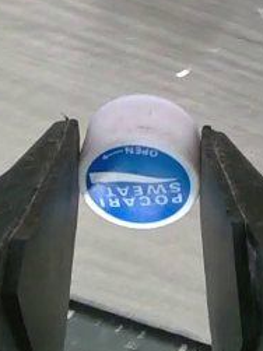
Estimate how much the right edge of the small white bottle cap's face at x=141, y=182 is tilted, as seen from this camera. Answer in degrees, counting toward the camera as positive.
6
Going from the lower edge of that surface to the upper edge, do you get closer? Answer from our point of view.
yep
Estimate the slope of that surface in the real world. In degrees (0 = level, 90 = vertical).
8°
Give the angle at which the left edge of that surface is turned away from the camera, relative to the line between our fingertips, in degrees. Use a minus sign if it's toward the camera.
4
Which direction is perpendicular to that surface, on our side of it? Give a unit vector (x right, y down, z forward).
[-0.10, 0.55, -0.83]
